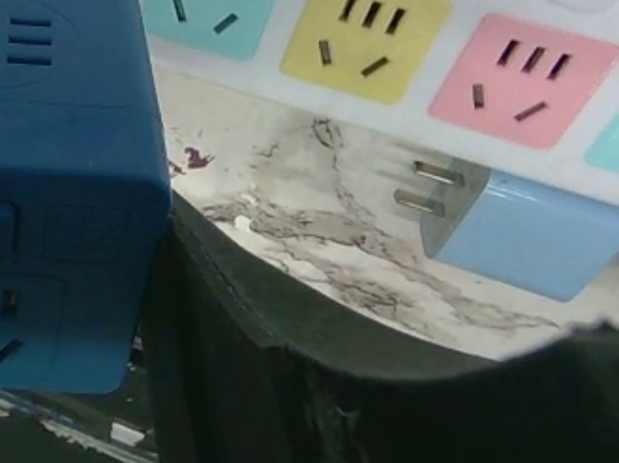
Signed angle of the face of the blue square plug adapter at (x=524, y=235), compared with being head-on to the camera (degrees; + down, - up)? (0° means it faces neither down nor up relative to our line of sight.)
40
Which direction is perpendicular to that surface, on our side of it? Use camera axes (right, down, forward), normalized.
x=-0.02, y=0.64, z=-0.76
